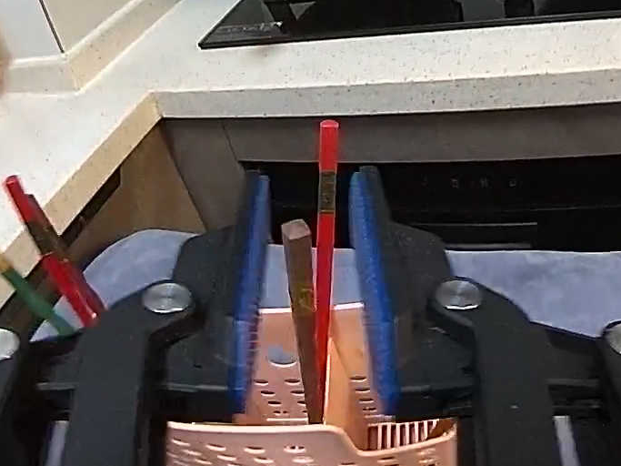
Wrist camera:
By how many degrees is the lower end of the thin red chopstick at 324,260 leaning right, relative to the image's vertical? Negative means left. -2
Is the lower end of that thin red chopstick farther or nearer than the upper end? Farther.
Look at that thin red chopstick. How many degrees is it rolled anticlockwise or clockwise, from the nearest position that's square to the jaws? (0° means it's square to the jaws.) 1° clockwise.
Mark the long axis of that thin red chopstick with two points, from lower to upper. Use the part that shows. 319,399 and 329,119
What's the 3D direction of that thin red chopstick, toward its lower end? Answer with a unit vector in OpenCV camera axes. (-0.02, 0.91, 0.41)
